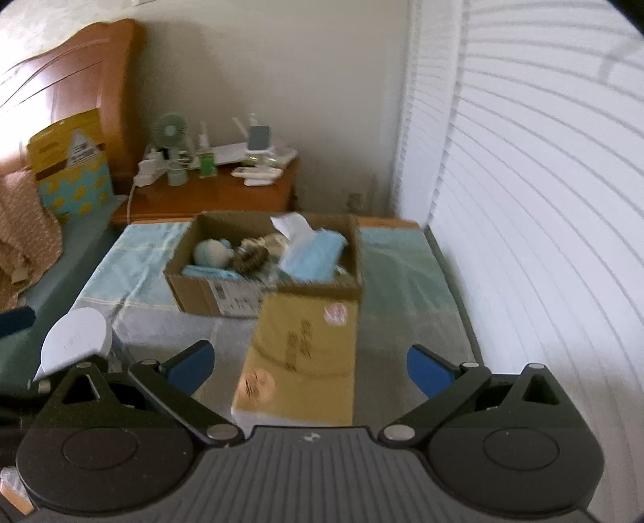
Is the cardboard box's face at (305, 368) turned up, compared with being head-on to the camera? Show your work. Normal (right, down, forward): (0.04, -0.76, -0.64)
Result: yes
